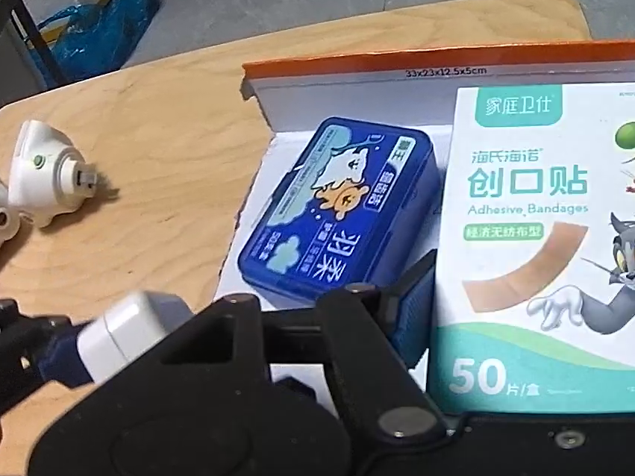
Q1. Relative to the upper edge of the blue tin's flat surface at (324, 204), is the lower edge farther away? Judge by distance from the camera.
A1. No.

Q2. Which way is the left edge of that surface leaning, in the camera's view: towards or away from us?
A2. Away.

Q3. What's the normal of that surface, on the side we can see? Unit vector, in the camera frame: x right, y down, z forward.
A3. (-0.37, -0.55, -0.75)

